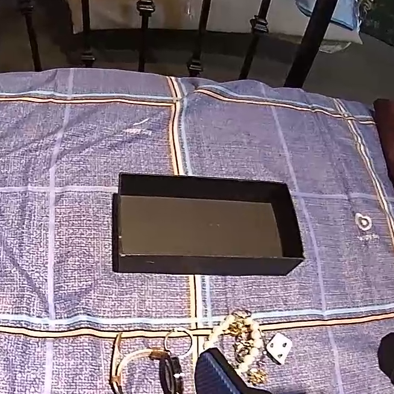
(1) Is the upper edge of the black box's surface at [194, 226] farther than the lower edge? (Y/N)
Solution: Y
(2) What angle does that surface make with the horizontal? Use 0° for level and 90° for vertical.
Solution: 4 degrees.
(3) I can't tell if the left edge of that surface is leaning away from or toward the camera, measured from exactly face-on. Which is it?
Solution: Toward.
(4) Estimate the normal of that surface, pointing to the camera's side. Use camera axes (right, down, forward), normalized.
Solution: [0.25, -0.54, -0.80]
